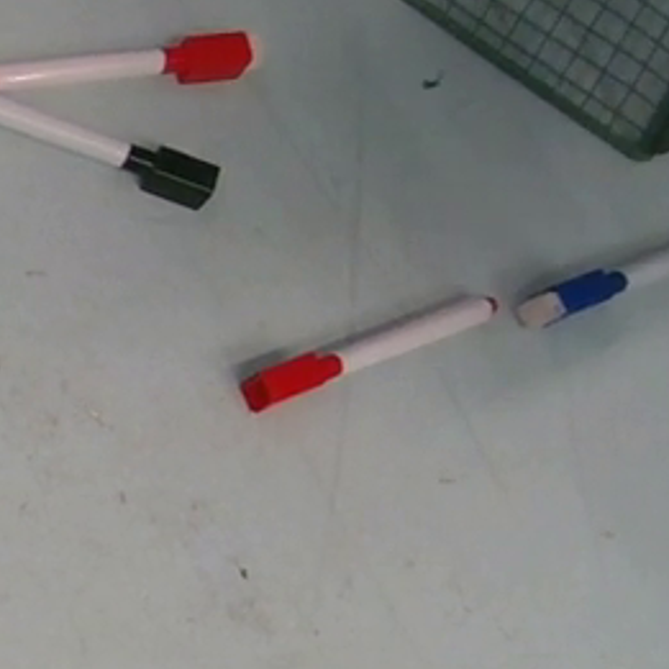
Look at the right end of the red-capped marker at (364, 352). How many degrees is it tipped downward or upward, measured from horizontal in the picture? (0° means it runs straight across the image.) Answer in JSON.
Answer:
{"direction": "up", "degrees": 20}
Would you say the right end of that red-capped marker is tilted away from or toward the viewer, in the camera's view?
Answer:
away
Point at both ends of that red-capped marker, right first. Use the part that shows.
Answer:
(498, 303) and (243, 396)
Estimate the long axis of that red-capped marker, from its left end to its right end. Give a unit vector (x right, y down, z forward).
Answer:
[0.67, -0.23, 0.71]
